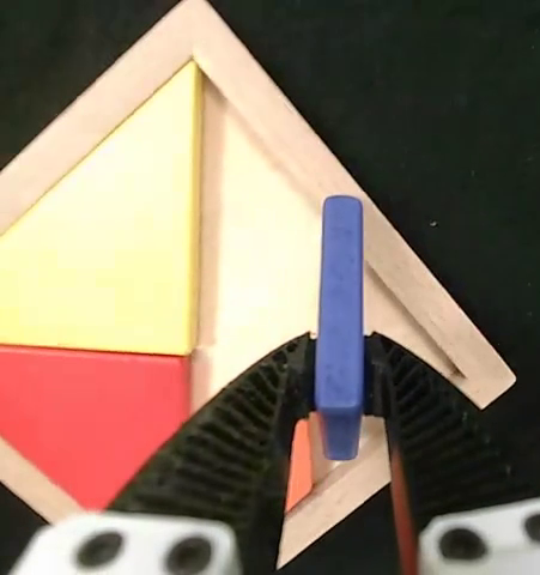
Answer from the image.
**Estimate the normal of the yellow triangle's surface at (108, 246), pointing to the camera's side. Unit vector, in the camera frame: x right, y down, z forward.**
(-0.11, 0.24, -0.96)

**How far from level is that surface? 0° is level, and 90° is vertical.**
1°.

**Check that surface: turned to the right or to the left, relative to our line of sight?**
To the left.

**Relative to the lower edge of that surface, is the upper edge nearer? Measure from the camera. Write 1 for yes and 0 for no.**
1

